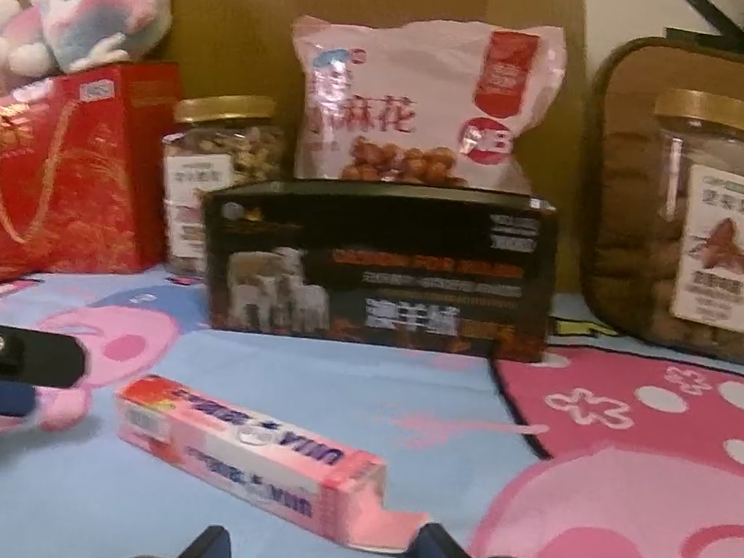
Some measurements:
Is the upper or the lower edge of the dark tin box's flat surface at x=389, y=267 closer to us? The upper edge.
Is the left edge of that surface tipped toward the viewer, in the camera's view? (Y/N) N
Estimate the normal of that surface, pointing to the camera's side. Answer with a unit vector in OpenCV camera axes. x=-0.19, y=0.22, z=-0.95
